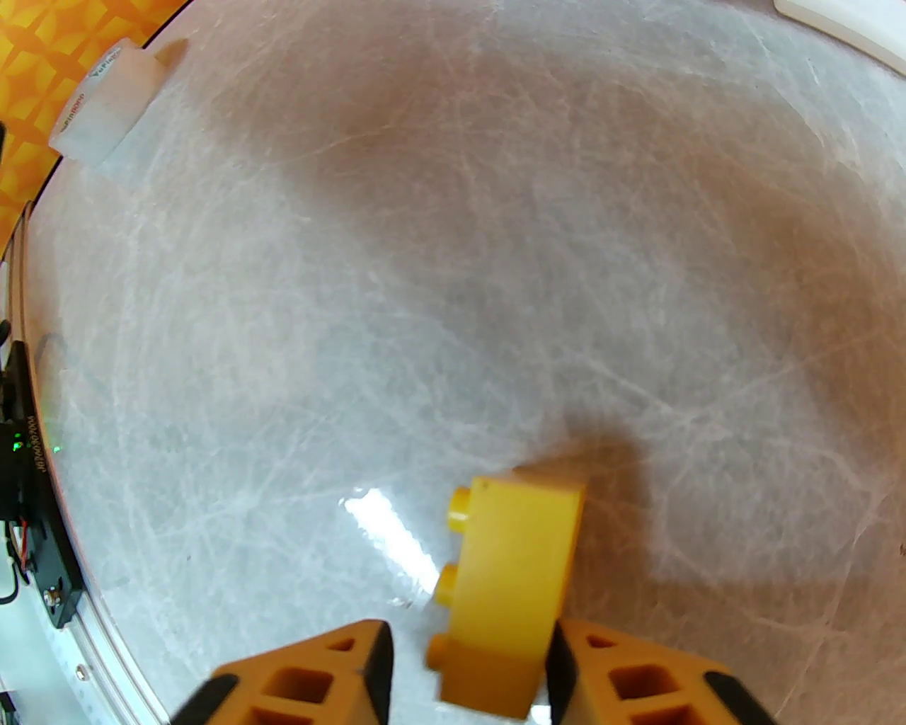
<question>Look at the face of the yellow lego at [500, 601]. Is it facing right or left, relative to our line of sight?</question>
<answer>left</answer>
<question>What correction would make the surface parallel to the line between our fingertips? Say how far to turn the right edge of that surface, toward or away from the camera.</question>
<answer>turn it away from the camera by 15°</answer>
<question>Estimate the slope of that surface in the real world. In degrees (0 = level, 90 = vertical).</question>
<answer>3°</answer>
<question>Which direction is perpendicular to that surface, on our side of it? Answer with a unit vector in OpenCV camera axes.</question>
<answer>x=-0.26, y=-0.17, z=-0.95</answer>
